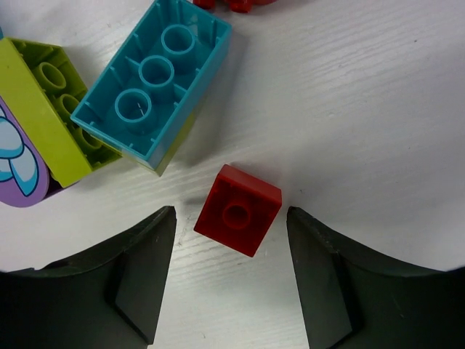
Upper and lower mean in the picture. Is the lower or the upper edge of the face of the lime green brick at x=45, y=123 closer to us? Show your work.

Normal (right, down, forward): [-0.13, 0.30, -0.95]
Result: upper

